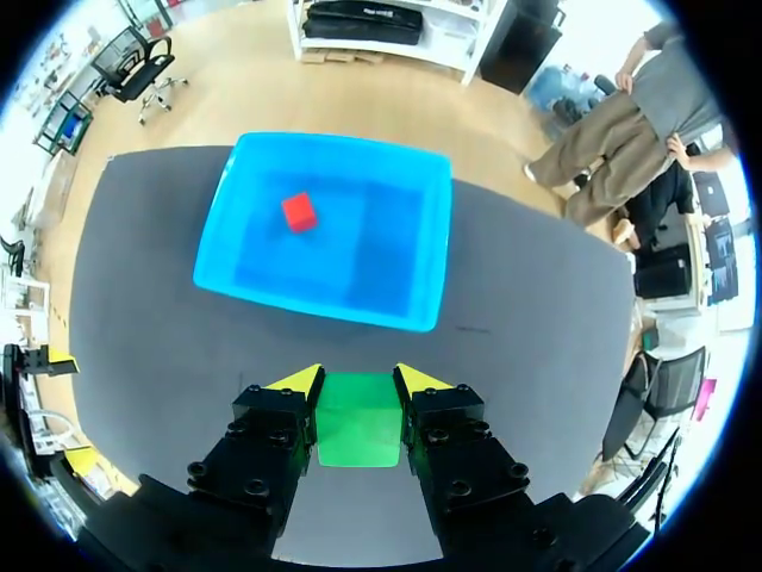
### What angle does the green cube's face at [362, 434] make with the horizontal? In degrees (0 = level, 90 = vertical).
5 deg

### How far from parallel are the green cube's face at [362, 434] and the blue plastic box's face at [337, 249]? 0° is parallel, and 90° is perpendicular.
4 deg

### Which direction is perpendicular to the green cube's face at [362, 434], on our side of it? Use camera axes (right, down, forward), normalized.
(0.06, -0.01, -1.00)

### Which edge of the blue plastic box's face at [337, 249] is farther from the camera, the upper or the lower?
the upper edge

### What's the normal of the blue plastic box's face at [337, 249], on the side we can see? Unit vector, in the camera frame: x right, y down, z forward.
(0.09, -0.08, -0.99)

